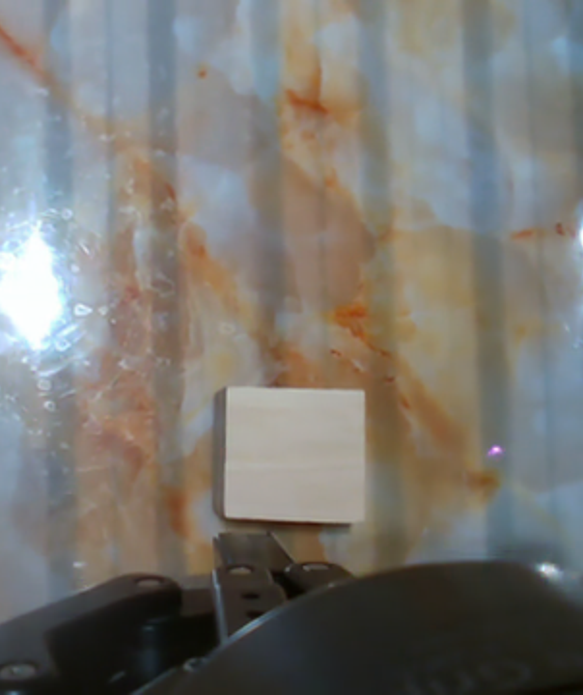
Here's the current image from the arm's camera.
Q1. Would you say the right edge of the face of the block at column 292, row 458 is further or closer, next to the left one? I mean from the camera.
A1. further

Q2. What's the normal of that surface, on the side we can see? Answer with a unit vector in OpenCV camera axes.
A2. x=0.21, y=-0.08, z=-0.97

